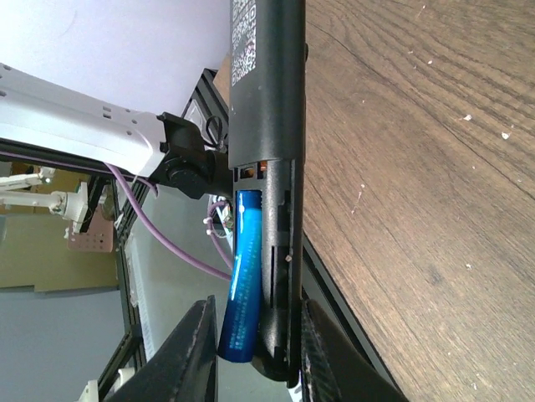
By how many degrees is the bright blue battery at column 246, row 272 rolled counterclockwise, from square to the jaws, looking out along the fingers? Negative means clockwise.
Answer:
-4
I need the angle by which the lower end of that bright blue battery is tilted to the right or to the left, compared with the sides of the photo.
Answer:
4 deg to the left
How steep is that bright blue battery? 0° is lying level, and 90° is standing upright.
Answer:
2 deg
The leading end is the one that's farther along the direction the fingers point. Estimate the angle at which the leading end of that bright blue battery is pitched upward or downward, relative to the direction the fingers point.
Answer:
52 deg upward
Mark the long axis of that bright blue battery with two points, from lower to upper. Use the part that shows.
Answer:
column 240, row 362 and column 251, row 190
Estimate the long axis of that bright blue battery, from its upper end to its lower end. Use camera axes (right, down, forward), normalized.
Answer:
x=-0.05, y=0.97, z=-0.22
